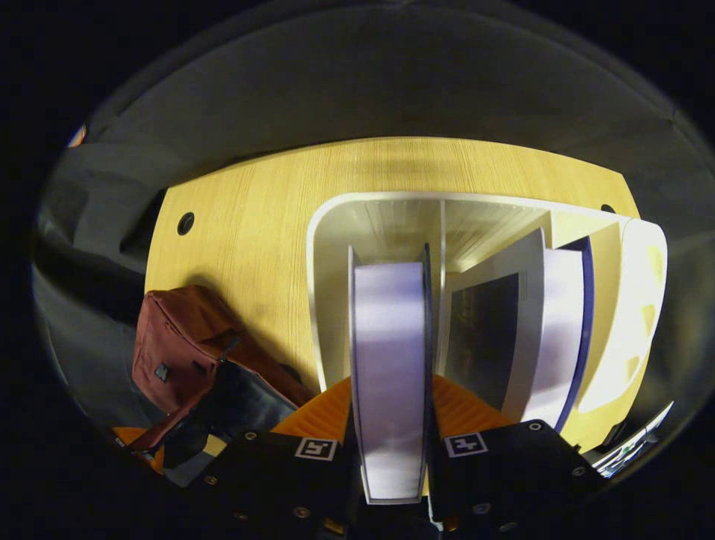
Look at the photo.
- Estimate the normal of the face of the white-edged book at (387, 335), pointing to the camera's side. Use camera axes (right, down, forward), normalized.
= (-0.09, -0.23, -0.97)
